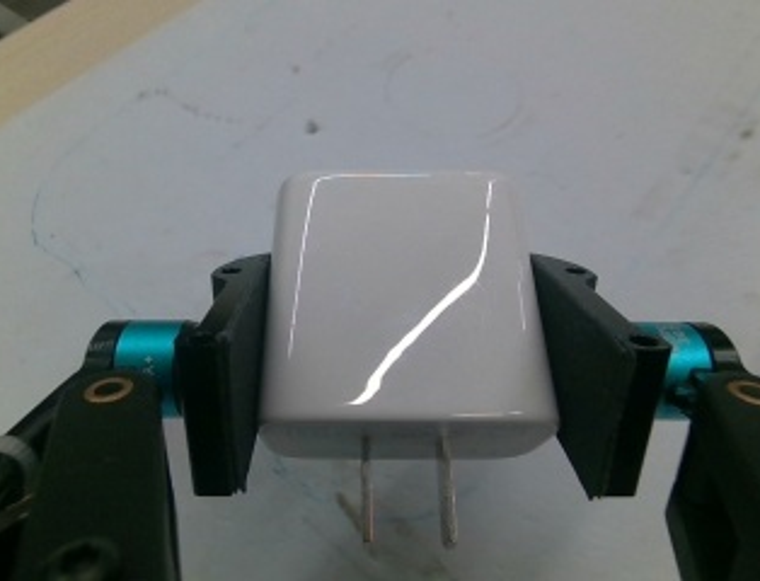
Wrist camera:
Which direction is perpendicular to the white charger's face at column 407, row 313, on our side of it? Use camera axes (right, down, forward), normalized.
(0.02, -0.42, -0.91)
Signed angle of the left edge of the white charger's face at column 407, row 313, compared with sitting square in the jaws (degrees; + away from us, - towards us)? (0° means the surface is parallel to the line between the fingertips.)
2
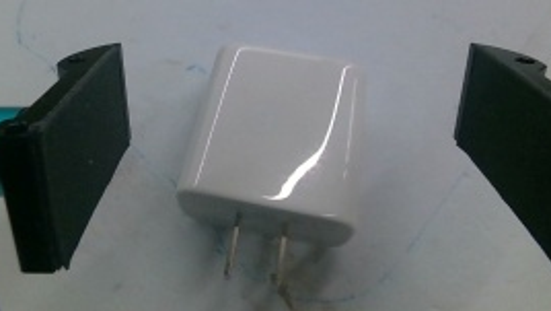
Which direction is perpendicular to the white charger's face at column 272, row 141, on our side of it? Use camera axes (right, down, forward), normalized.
(0.06, -0.39, -0.92)
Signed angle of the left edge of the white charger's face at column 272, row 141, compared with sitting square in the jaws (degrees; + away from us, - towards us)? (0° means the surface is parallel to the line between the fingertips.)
-1
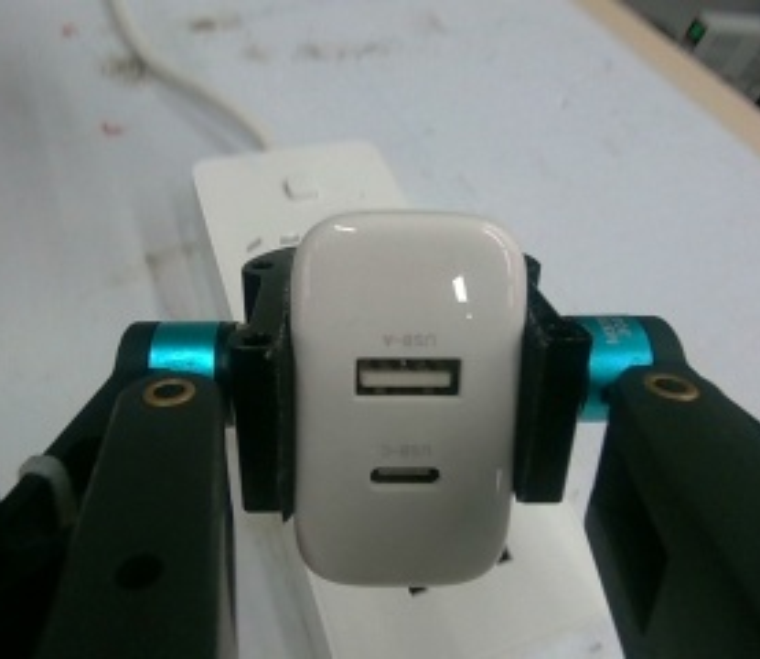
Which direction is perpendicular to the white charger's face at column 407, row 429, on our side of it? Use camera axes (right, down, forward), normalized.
(0.05, 0.23, -0.97)
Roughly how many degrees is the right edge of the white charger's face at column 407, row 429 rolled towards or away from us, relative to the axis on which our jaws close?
Towards us by 2°
